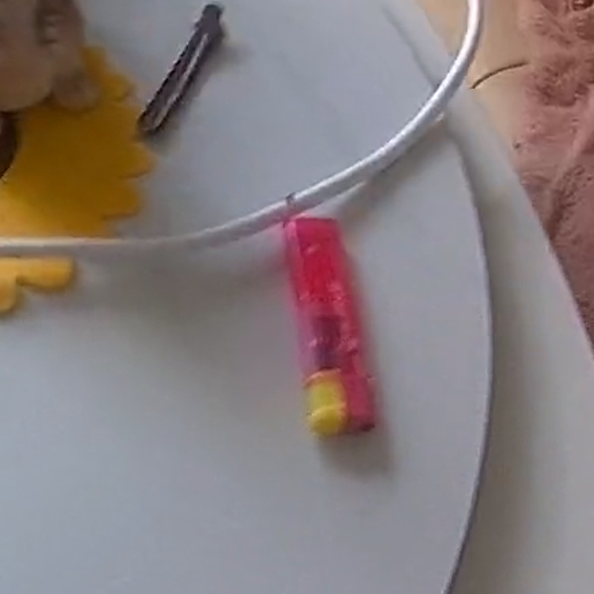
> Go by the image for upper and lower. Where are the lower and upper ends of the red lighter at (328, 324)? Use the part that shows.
(343, 435) and (307, 214)
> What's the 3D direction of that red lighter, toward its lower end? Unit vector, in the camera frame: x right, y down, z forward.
[0.13, 0.78, -0.62]
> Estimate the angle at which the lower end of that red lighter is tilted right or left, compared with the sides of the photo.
Right by 9 degrees.
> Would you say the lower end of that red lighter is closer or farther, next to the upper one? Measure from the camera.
Closer.
